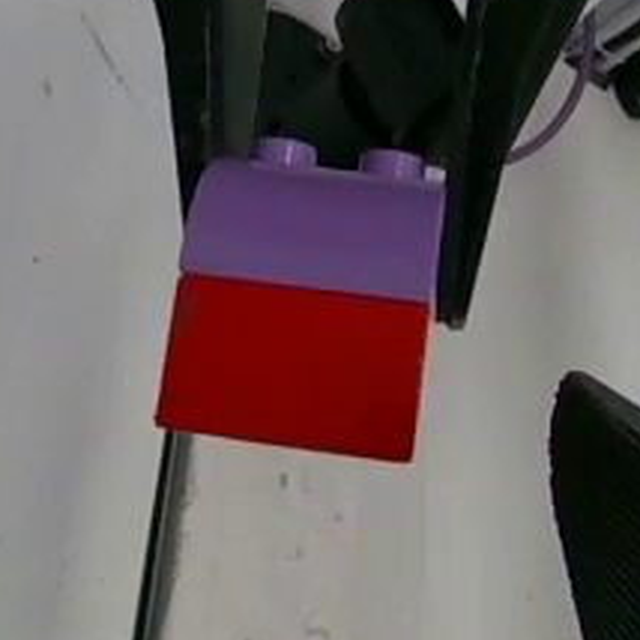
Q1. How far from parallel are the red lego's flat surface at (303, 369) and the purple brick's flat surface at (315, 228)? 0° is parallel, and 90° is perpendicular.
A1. 33 deg

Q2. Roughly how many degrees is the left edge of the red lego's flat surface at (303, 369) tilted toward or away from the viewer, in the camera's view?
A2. away by 7 deg

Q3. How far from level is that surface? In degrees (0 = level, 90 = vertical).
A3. 52 deg

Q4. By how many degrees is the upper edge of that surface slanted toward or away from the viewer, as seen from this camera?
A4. away by 1 deg

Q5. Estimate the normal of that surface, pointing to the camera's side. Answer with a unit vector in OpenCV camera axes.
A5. (-0.10, -0.05, -0.99)

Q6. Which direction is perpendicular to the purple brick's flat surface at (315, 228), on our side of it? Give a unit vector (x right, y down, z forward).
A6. (-0.01, -0.59, -0.81)

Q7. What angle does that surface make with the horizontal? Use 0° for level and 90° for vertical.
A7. 39 deg

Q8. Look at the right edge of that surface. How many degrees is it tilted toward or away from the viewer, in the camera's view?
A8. toward by 1 deg

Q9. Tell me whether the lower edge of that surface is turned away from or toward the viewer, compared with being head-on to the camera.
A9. toward

